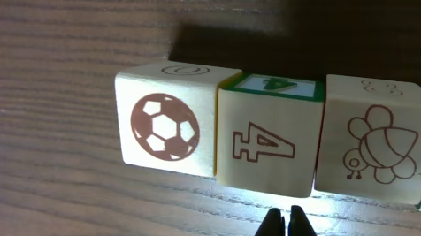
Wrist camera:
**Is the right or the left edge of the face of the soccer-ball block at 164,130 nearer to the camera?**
right

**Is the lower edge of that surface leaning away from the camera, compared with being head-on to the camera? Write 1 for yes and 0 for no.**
1

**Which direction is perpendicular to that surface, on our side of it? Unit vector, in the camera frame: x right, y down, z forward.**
(-0.38, 0.29, -0.88)

